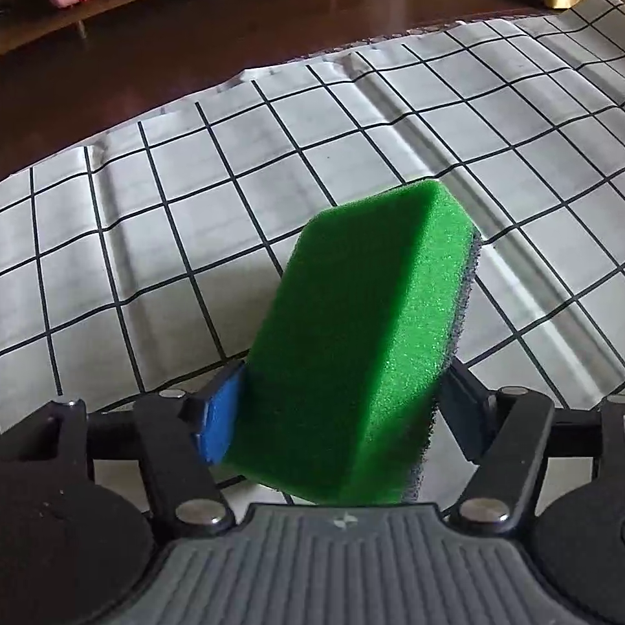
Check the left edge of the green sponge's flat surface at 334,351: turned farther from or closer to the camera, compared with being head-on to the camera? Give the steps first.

Normal (right, down, forward): x=-0.57, y=-0.41, z=-0.71
Result: Farther

